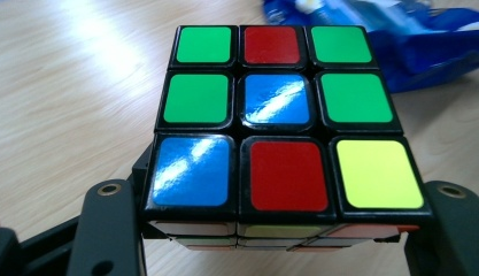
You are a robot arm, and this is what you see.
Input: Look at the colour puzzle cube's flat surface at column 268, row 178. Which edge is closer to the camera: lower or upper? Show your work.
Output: Normal (right, down, forward): (0.00, -0.48, -0.88)
Result: lower
